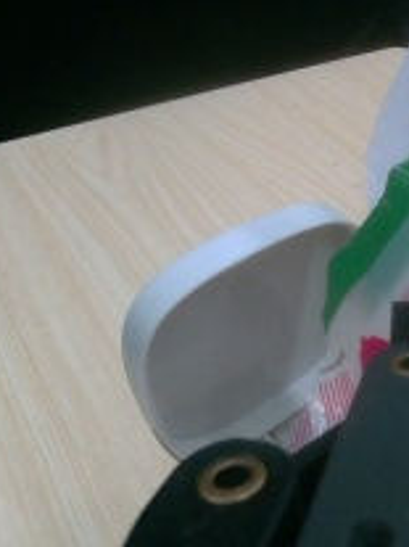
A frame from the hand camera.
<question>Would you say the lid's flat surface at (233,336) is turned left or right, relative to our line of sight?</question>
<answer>Right.</answer>
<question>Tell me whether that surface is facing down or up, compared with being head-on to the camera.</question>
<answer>Down.</answer>
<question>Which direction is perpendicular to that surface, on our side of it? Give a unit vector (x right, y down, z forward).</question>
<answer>(0.53, 0.58, -0.62)</answer>
